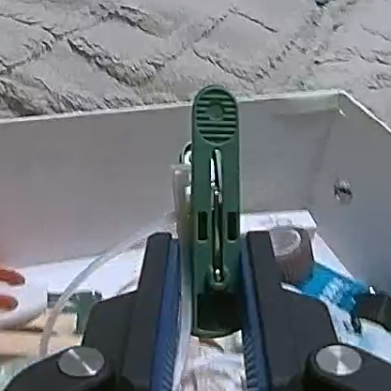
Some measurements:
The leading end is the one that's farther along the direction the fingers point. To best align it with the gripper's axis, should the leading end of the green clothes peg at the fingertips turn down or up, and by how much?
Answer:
Turn it down by 53 deg.
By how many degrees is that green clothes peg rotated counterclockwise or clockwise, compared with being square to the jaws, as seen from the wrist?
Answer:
Clockwise by 1 deg.
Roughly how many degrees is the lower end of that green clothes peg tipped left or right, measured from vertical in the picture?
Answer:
Left by 1 deg.
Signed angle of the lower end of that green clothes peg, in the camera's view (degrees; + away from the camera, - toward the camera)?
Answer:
-12
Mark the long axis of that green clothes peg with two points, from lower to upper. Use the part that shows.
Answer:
(212, 338) and (215, 86)
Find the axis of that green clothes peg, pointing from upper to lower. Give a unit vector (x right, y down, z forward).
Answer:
x=-0.02, y=0.98, z=-0.22
